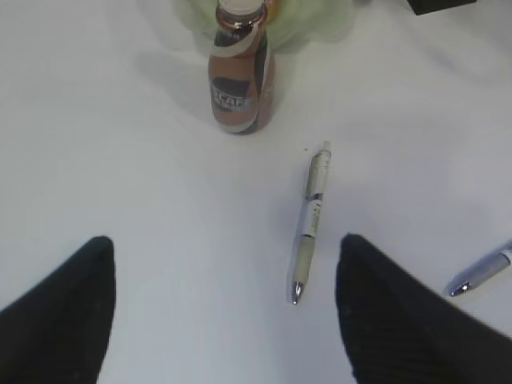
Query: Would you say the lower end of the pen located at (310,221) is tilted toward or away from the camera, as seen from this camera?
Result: toward
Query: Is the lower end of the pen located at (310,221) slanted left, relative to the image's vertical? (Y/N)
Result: Y
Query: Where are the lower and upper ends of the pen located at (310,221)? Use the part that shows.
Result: (297,305) and (323,141)
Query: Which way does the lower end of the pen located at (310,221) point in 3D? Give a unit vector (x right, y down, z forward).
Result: x=-0.21, y=0.89, z=-0.40
